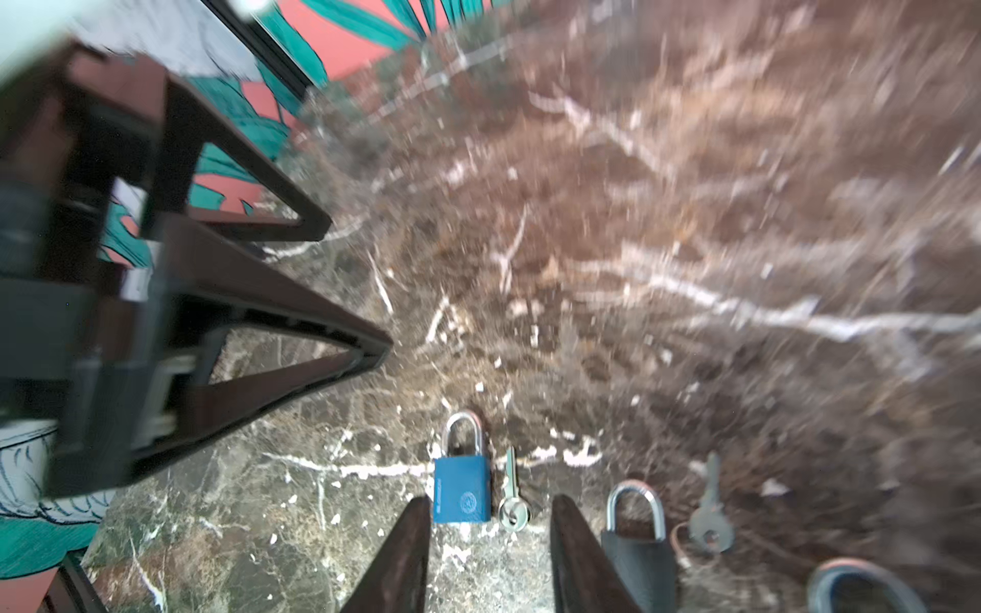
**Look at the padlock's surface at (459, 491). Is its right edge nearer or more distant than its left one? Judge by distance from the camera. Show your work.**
Normal (right, down, forward): x=-0.42, y=-0.37, z=-0.83
Result: Nearer.

